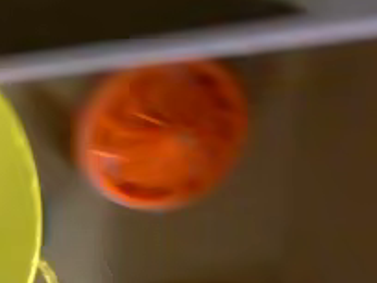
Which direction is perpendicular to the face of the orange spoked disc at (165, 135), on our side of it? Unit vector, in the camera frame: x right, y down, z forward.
[0.42, 0.10, -0.90]

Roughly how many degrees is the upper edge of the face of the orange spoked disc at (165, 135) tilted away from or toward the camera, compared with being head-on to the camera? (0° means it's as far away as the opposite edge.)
toward by 5 deg

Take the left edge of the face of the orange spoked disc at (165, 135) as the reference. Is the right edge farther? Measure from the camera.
yes

